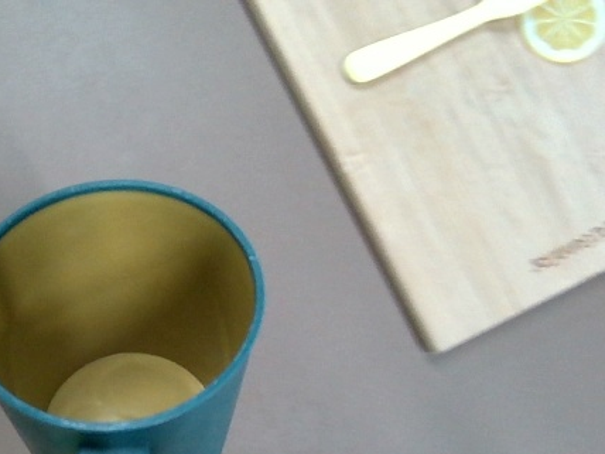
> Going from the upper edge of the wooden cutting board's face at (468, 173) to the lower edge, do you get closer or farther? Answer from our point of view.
closer
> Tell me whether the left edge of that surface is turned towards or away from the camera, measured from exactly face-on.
towards
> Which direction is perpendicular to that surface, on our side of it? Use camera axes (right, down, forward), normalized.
[0.25, -0.23, -0.94]
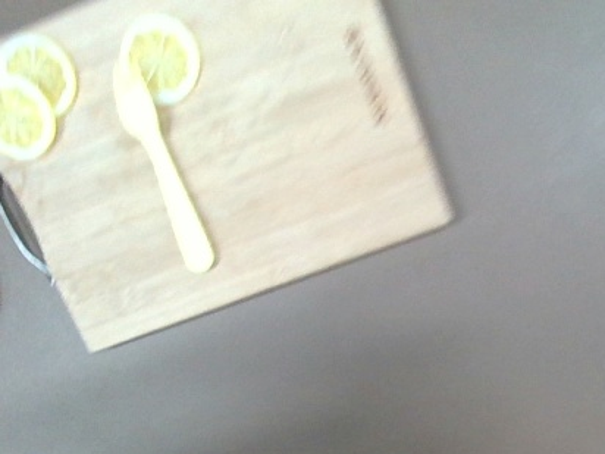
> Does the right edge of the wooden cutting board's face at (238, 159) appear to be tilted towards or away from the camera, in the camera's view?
towards
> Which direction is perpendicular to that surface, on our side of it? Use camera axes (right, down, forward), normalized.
[-0.31, 0.06, -0.95]
